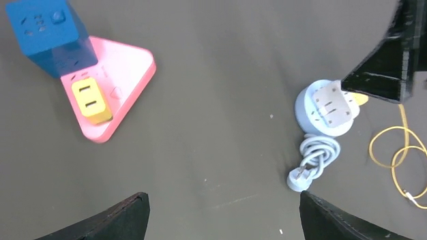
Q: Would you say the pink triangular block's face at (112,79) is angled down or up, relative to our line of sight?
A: up
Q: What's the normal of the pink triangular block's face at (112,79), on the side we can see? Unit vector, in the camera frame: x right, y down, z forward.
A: x=0.14, y=-0.25, z=-0.96
